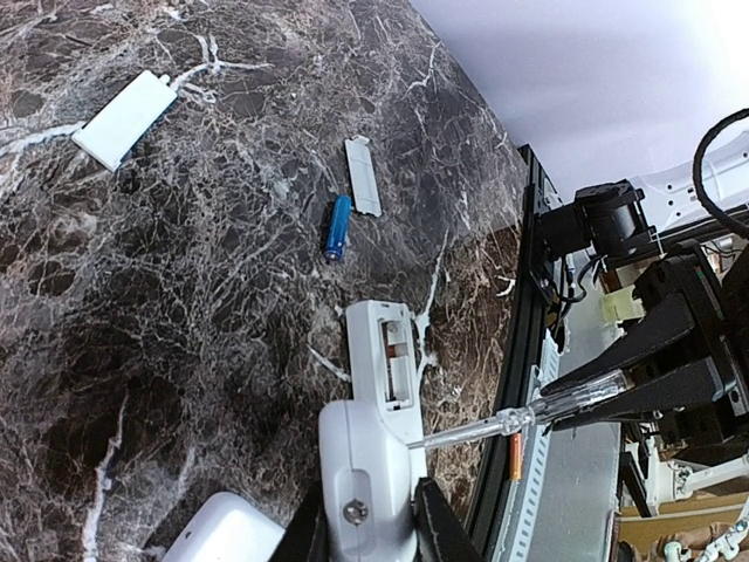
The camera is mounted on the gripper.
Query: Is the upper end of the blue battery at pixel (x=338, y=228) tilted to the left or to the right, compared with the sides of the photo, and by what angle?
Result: Right by 11 deg.
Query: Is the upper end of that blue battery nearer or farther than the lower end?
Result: Farther.
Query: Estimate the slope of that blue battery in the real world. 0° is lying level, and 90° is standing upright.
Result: 0 deg.
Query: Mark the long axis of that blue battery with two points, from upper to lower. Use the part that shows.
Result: (x=344, y=195) and (x=332, y=260)
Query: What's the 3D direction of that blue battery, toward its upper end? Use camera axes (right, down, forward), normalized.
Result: x=0.11, y=-0.87, z=0.48
